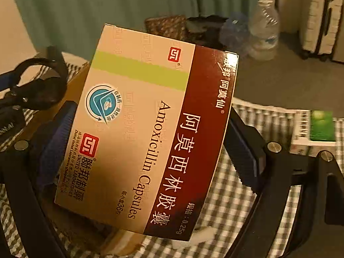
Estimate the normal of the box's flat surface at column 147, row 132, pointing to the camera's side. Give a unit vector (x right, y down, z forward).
[0.07, 0.10, -0.99]

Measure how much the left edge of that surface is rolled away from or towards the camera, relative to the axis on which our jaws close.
2 deg away from the camera

